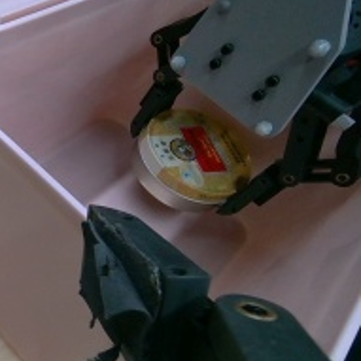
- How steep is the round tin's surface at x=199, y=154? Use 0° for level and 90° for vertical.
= 5°
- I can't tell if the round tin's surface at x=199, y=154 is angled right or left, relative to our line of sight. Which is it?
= Right
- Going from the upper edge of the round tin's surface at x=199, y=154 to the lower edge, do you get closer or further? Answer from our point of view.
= Closer
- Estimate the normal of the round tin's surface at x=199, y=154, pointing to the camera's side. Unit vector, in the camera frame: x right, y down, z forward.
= x=0.49, y=-0.54, z=-0.68
